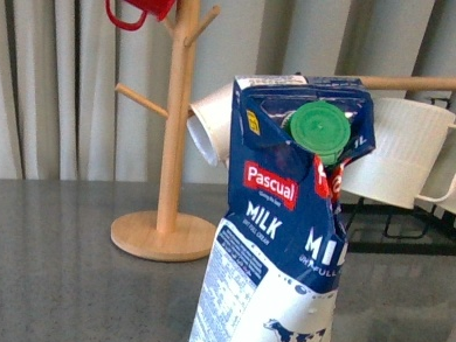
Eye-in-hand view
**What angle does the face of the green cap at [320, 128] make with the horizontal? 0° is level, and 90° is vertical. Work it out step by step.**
Normal (right, down, forward): [0.11, -0.57, -0.81]
Up: [0.13, -0.96, -0.23]
Result: 41°

